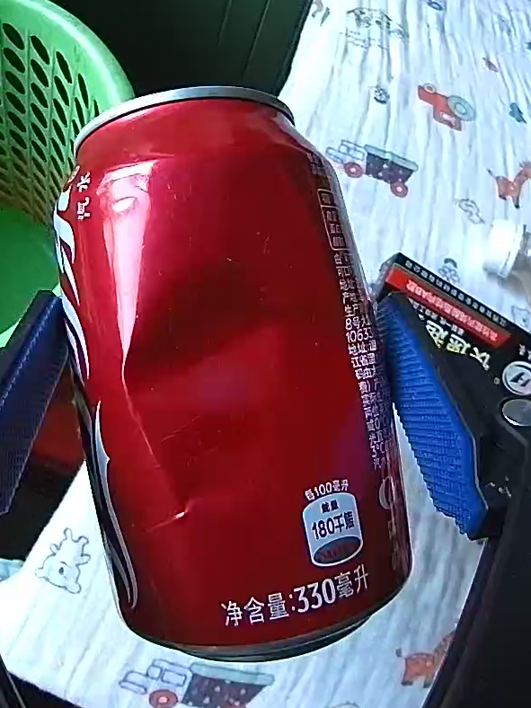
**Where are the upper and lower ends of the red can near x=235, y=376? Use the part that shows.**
x=194, y=88 and x=279, y=657

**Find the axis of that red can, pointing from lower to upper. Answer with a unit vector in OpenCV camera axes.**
[-0.16, -0.99, 0.04]

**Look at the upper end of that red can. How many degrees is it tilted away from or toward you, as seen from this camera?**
0°

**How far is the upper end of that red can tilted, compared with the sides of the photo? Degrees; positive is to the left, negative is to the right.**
9

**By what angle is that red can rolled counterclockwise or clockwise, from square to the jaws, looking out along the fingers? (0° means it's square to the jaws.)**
CCW by 10°

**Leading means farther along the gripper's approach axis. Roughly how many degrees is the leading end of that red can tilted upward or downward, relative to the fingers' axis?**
up by 51°

